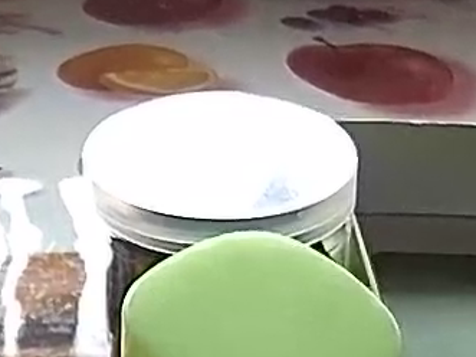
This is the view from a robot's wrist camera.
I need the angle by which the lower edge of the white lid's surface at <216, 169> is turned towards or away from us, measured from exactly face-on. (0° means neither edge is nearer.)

60 degrees towards

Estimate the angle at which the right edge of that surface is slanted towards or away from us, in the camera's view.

4 degrees towards

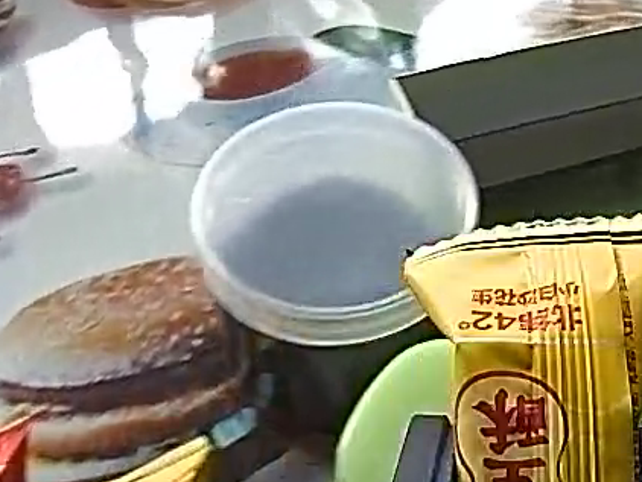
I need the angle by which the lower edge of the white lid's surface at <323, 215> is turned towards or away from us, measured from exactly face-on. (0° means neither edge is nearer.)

40 degrees towards

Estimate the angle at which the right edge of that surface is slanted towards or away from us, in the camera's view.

3 degrees towards

